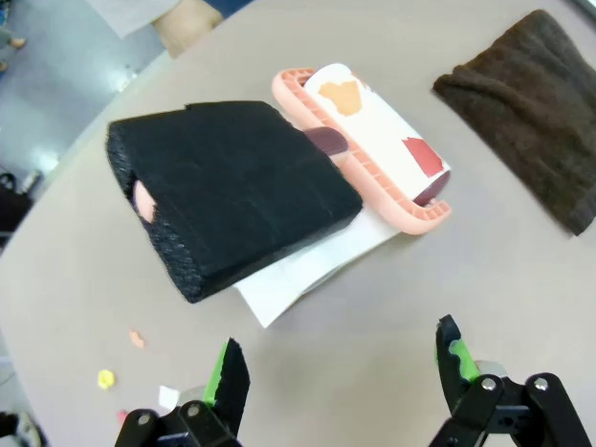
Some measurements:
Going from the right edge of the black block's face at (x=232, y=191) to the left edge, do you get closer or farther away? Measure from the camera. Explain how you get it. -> Normal (right, down, forward): (0.43, -0.53, -0.73)
Result: closer
